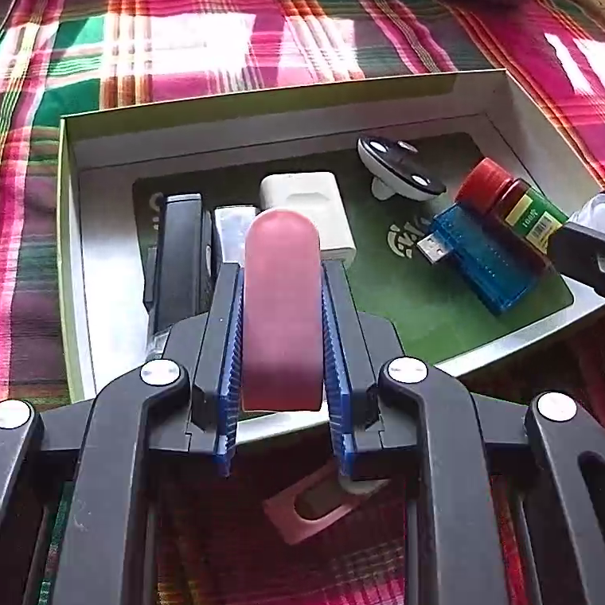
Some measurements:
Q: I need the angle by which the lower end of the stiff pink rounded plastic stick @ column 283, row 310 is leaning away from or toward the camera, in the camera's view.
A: 11 degrees toward
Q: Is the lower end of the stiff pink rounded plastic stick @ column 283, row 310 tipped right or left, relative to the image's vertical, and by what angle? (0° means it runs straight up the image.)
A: 0 degrees
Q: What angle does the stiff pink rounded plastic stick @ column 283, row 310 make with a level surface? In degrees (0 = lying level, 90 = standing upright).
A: 16 degrees
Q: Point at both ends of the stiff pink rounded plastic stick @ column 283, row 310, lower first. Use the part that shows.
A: column 283, row 411 and column 282, row 208
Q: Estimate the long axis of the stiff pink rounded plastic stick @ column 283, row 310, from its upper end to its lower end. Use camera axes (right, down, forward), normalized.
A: [0.02, 0.98, -0.19]
